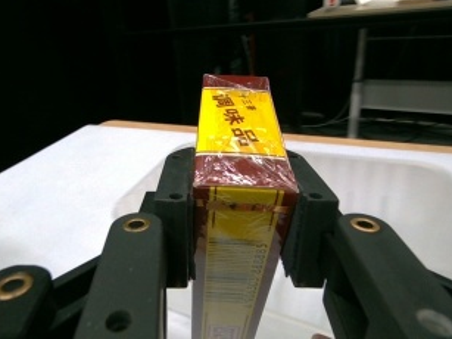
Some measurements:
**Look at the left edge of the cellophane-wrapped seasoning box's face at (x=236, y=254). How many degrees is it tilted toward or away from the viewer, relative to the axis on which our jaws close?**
2 degrees away.

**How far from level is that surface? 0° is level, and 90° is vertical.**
83 degrees.

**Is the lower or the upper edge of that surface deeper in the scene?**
Lower.

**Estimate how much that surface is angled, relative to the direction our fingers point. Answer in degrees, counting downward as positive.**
17

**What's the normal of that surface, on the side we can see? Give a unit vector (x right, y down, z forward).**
(0.02, 0.59, -0.80)

